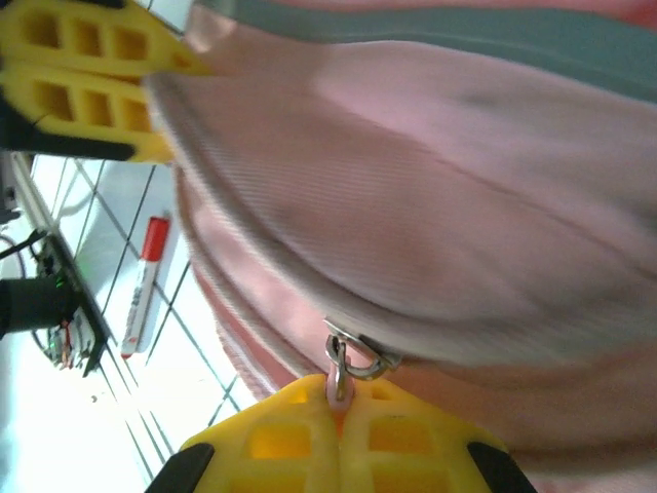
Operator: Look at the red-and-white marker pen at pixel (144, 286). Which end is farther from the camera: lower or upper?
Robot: lower
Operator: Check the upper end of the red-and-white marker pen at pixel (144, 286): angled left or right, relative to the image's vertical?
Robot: right
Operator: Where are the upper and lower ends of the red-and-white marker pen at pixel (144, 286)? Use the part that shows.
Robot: (160, 217) and (127, 359)
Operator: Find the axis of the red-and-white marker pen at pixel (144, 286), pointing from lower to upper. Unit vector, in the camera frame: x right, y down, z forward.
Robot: [0.33, -0.91, -0.24]
